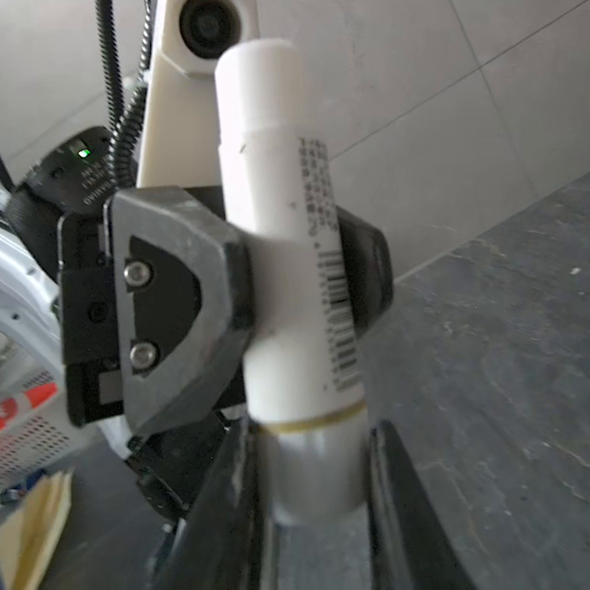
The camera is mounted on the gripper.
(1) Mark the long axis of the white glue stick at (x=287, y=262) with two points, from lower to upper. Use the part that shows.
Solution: (x=325, y=519) and (x=254, y=40)
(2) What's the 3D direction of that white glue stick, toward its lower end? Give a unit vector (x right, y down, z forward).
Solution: (0.17, 0.99, 0.01)
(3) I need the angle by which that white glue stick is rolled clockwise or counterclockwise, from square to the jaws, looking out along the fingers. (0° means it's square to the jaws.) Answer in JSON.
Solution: {"direction": "CCW", "degrees": 12}
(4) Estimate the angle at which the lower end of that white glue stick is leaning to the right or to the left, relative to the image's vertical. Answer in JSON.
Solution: {"direction": "right", "degrees": 8}
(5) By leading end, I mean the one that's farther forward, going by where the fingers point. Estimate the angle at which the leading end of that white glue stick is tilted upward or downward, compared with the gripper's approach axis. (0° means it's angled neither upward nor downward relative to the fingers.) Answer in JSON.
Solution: {"direction": "up", "degrees": 51}
